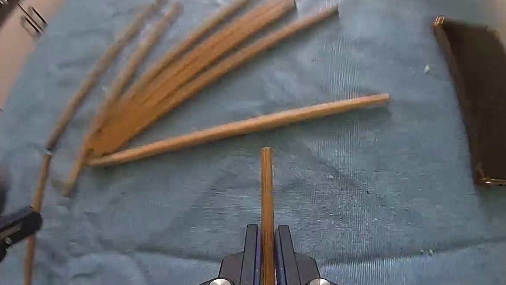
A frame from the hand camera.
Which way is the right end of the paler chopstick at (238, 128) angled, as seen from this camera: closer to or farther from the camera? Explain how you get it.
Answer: Ends: right (389, 98); left (89, 167)
Axis, left to right (right, down, forward): x=0.97, y=-0.21, z=-0.13
Result: Closer
